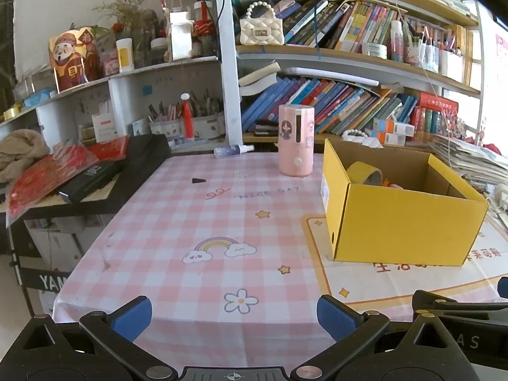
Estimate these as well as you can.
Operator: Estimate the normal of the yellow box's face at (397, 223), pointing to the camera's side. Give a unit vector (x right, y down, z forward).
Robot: (-0.13, 0.45, -0.88)
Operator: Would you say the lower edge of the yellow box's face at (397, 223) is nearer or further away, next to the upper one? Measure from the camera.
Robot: Further away.
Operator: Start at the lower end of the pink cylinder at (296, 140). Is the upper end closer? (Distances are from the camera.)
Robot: Yes.
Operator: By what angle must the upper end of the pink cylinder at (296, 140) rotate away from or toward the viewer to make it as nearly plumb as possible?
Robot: Turn it toward the viewer by 2°.
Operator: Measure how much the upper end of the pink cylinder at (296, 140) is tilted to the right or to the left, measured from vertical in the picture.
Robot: To the right by 2°.
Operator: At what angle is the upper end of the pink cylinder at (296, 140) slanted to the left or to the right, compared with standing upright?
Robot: 0°.
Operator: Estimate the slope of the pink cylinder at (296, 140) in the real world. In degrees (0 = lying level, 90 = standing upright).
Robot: 88°.
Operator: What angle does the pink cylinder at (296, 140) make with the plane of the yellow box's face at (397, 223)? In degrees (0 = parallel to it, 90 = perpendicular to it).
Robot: 2°.
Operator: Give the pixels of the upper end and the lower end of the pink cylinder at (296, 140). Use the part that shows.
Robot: (296, 104) and (294, 176)
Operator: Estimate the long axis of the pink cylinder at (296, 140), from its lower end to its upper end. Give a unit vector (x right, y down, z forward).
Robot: (-0.01, -0.91, -0.41)
